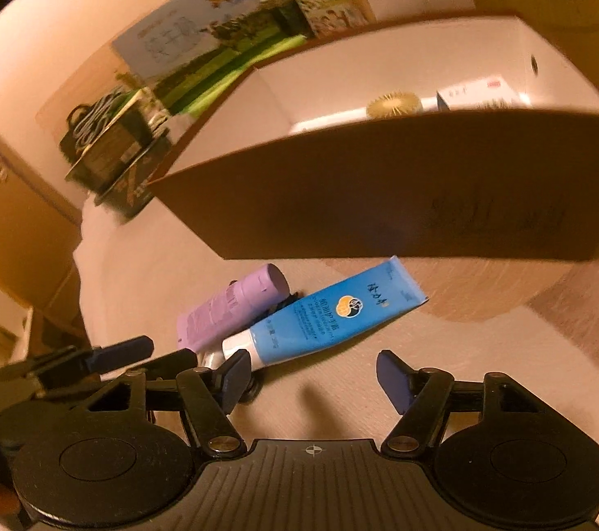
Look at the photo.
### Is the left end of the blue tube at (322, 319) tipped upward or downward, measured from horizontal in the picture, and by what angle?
22 deg down

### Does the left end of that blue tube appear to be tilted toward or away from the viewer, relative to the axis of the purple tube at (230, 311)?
toward

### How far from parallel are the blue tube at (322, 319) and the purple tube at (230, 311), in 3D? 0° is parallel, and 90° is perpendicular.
33 deg

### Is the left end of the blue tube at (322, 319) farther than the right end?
no

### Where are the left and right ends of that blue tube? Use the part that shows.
(224, 357) and (419, 279)

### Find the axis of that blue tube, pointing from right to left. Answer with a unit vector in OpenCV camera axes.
x=-0.93, y=0.34, z=-0.13

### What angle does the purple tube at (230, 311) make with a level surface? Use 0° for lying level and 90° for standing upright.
11 deg

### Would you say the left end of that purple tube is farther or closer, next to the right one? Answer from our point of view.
farther

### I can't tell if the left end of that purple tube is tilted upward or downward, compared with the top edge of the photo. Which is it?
down

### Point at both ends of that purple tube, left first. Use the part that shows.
(176, 345) and (285, 278)

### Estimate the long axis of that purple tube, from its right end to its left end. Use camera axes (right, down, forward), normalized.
x=-0.78, y=0.48, z=0.39

